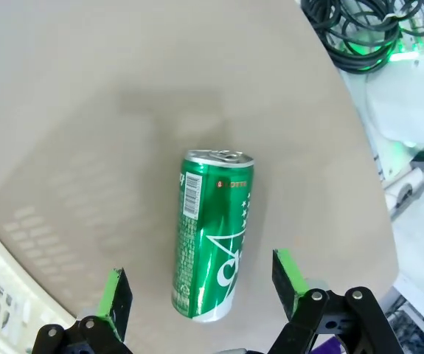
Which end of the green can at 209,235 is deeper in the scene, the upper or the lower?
Lower
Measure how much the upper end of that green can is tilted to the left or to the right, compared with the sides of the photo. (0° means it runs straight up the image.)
Right by 6 deg
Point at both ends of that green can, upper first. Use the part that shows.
217,149 and 199,321
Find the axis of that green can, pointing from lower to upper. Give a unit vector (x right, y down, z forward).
[0.09, -0.97, -0.23]
